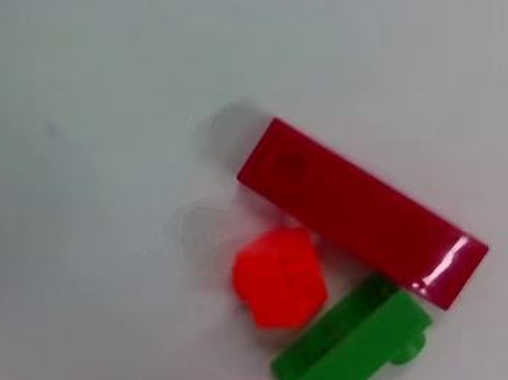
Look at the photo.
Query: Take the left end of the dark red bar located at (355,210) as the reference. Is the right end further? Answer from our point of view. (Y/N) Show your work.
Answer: Ends: right (466,281); left (255,147)
Axis, left to right (right, down, forward): (0.83, 0.54, 0.13)
Result: Y
